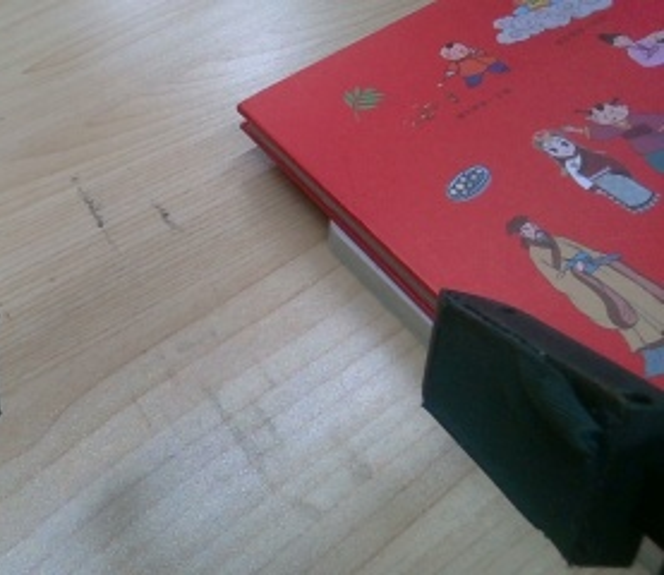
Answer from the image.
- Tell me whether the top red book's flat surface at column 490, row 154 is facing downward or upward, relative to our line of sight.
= Upward
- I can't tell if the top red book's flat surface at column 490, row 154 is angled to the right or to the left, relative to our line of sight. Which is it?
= To the right
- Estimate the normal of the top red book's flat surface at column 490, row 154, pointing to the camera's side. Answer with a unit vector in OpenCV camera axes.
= (0.08, -0.51, -0.85)
